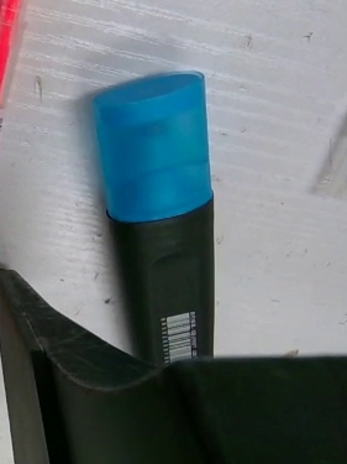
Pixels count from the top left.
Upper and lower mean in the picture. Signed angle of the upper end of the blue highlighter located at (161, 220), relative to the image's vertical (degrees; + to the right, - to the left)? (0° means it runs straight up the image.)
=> -7
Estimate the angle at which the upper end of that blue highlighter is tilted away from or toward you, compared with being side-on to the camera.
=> 35 deg toward me
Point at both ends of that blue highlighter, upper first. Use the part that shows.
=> (144, 78) and (178, 364)
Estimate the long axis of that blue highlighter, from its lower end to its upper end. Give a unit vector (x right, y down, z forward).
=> x=-0.08, y=-0.83, z=-0.55
